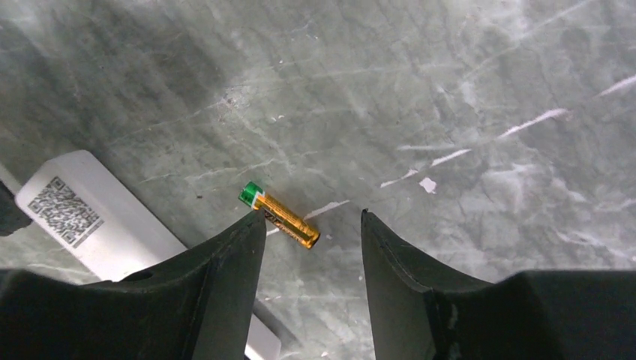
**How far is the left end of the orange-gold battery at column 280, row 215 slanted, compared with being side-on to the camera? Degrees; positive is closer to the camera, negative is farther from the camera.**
5

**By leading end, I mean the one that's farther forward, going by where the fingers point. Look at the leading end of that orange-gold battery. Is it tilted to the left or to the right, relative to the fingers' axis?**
to the left

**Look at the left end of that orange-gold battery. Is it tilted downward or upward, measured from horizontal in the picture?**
upward

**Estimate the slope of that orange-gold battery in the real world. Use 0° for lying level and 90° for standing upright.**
1 degree

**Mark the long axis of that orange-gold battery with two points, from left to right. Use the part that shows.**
column 244, row 187 and column 316, row 242

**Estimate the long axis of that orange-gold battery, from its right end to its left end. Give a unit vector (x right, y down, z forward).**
x=-0.78, y=-0.62, z=-0.11

